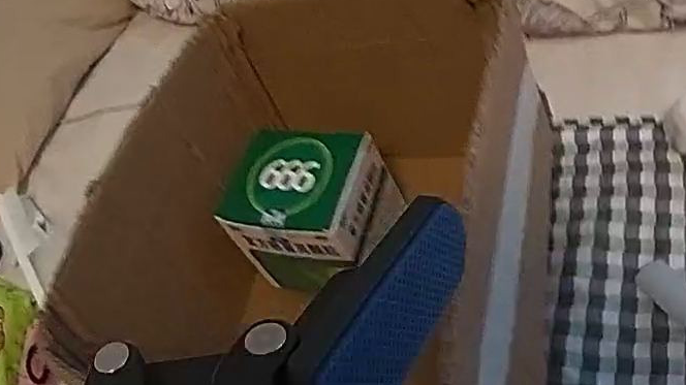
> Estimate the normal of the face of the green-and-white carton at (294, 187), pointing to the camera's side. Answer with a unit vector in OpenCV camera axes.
[-0.39, -0.59, -0.71]
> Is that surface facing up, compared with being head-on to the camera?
yes
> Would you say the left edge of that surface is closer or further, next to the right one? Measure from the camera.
further
